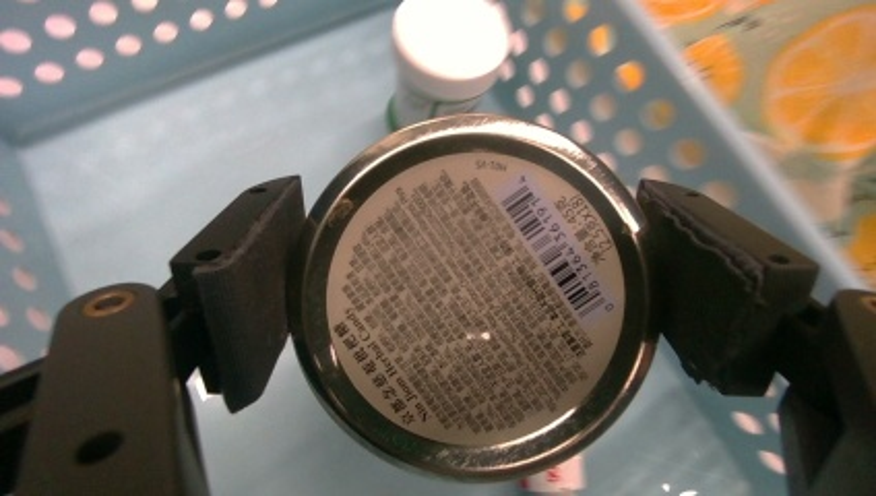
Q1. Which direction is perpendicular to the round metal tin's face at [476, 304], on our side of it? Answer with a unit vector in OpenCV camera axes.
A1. (-0.01, 0.03, -1.00)

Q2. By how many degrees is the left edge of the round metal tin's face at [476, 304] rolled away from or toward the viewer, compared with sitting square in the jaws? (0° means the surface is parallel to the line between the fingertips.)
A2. 0 degrees

